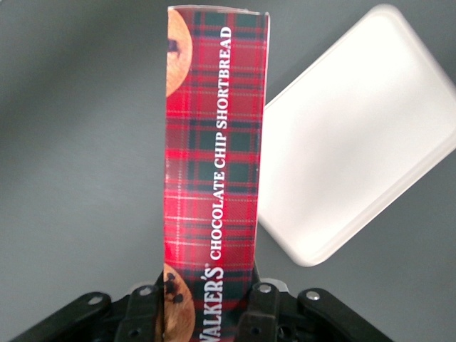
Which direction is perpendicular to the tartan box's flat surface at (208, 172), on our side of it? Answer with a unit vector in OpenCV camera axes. [0.01, 0.05, -1.00]
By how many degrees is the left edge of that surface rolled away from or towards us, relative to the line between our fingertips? Towards us by 1°.
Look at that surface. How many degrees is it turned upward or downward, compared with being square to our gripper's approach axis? Upward by 6°.
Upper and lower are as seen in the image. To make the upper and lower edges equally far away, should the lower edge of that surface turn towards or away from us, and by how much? Turn it towards us by 3°.
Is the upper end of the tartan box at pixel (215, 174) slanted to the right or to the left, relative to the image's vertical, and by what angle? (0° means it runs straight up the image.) To the right by 3°.
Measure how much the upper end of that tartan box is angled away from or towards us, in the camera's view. Towards us by 5°.
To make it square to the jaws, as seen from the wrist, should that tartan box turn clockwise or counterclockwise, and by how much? Turn it counterclockwise by 4°.
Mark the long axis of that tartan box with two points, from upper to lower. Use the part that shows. (223, 7) and (206, 341)
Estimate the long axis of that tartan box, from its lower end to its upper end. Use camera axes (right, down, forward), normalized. [0.05, -1.00, -0.05]
